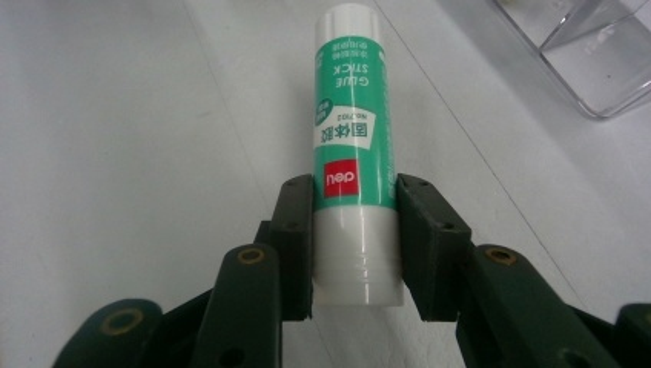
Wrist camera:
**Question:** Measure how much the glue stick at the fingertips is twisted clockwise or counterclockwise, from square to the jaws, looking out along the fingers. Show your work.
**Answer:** Ends: upper x=347, y=3; lower x=361, y=304
Axis, lower to upper (right, down, forward): x=-0.01, y=-0.95, z=0.31
Fingers: x=-0.01, y=-0.31, z=0.95
Result: Counterclockwise by 1 degree

